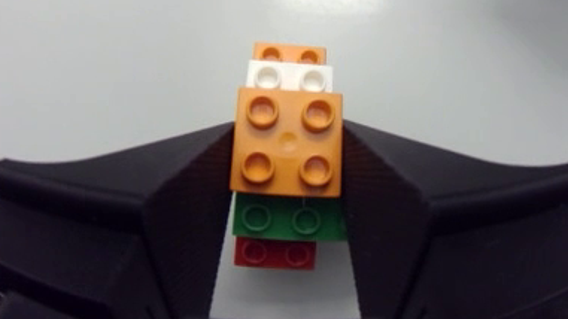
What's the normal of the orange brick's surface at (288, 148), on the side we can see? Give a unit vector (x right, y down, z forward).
[0.00, -0.08, -1.00]
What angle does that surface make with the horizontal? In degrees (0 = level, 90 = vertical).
3 degrees
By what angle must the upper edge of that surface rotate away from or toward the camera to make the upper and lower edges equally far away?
Turn it toward the camera by 6 degrees
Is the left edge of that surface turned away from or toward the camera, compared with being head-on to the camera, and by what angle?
Toward by 1 degree
